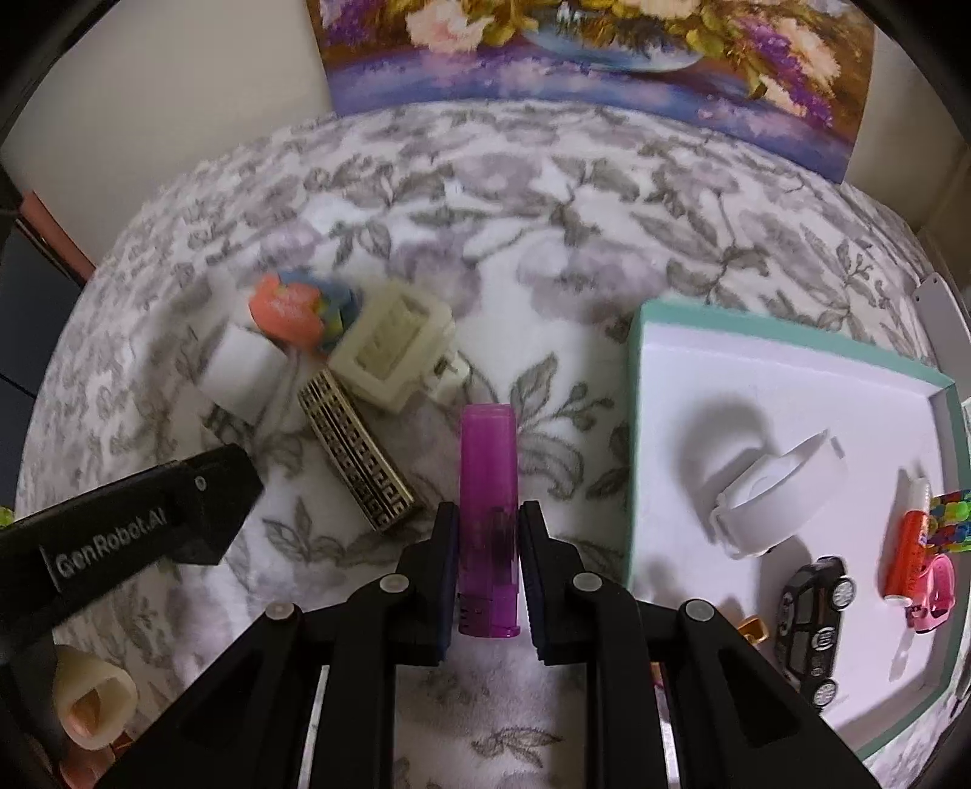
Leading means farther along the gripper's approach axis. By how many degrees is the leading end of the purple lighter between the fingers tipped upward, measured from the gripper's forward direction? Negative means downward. 57
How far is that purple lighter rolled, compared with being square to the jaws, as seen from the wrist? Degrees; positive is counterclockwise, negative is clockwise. -2
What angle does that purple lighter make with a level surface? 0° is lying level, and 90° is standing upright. 2°.
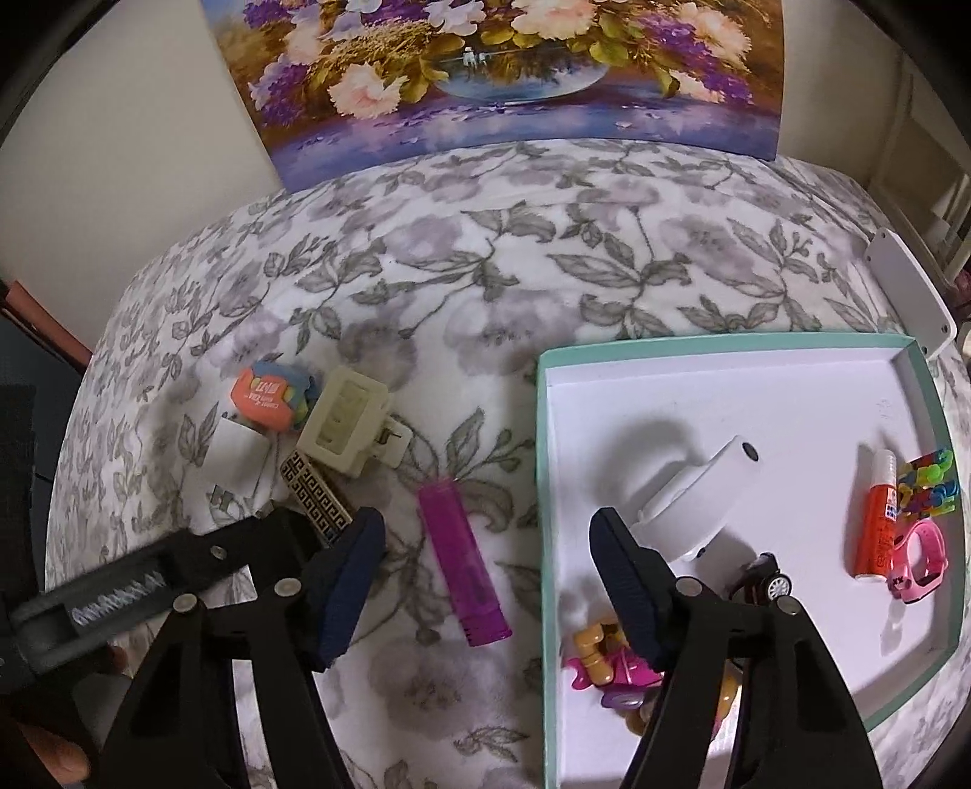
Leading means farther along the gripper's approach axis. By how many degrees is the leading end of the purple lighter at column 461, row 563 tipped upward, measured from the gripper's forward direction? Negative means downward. 48
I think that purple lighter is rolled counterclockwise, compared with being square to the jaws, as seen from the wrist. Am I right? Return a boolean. True
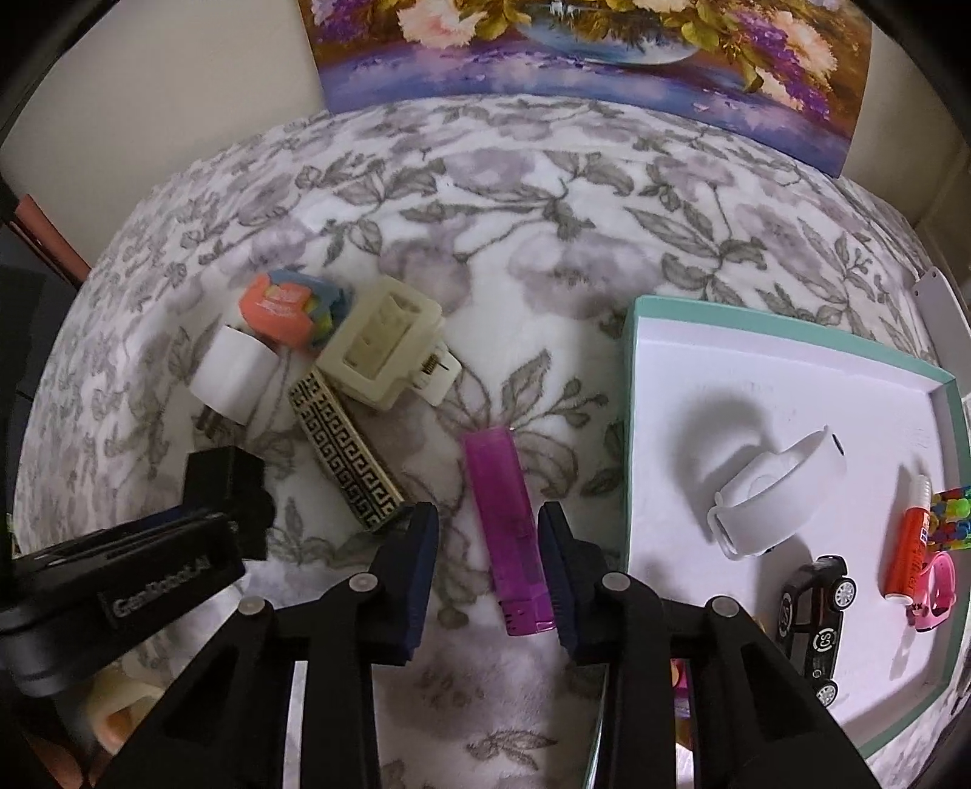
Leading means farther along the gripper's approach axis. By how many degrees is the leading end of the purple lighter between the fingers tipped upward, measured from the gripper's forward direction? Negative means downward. 55
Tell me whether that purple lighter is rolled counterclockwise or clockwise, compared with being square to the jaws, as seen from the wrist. CCW.
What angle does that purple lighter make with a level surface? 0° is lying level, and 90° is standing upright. 0°.
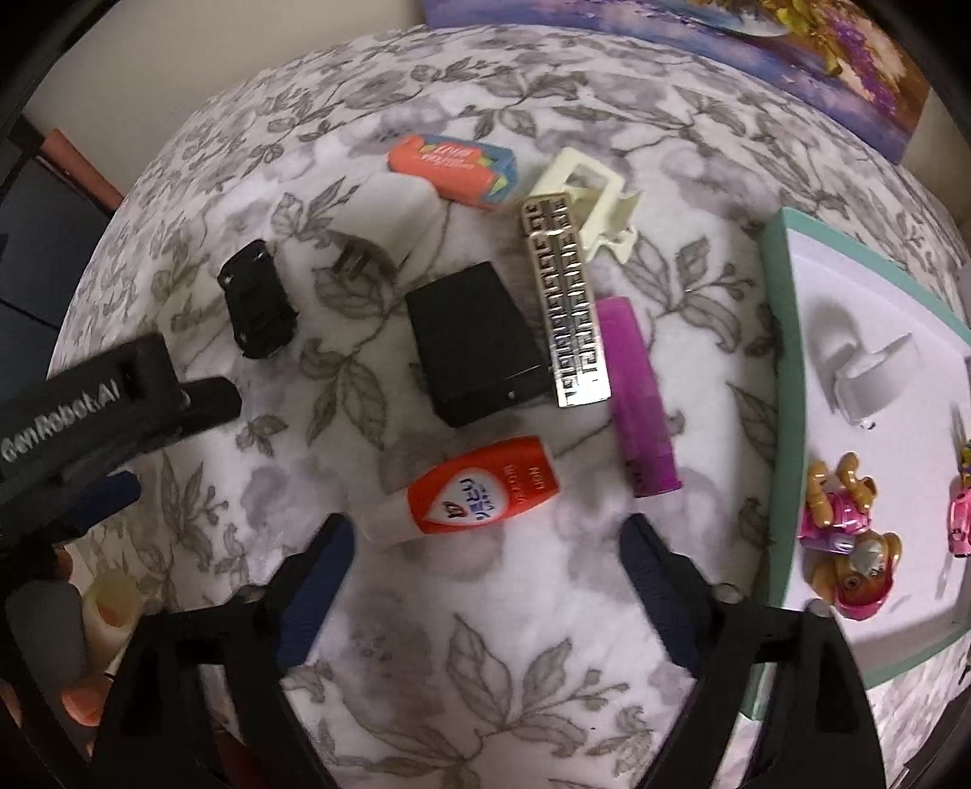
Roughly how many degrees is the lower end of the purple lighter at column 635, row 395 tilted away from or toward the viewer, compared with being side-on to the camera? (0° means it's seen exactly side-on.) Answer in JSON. {"direction": "toward", "degrees": 12}
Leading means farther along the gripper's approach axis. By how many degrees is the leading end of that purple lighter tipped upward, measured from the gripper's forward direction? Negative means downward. 63
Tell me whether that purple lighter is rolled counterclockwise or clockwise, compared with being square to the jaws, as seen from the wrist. CCW.
